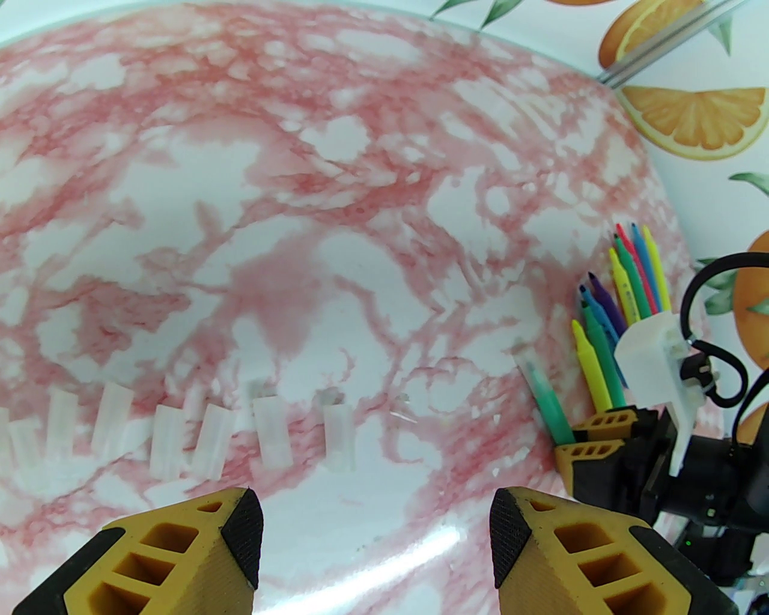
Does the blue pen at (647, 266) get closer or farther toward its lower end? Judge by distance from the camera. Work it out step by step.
Ends: lower (660, 310); upper (631, 223)
Axis, upper to lower (right, down, forward): (0.18, 0.95, -0.25)
Result: closer

